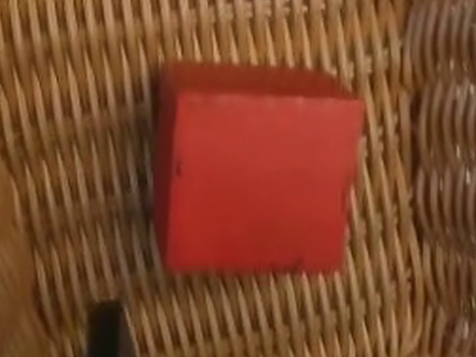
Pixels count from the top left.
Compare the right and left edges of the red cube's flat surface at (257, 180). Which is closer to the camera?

Left.

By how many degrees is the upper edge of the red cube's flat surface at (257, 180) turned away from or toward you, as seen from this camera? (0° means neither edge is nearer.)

Toward by 17 degrees.

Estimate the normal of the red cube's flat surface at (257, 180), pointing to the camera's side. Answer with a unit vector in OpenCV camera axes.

x=0.21, y=0.28, z=-0.94

